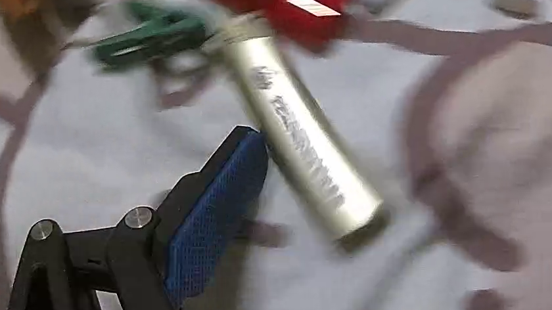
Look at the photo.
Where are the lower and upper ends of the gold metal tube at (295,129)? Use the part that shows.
(369,237) and (232,15)
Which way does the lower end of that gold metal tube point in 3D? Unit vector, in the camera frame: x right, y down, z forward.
[0.47, 0.81, -0.36]
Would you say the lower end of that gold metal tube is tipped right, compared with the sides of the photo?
Yes.
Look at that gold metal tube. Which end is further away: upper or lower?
Upper.
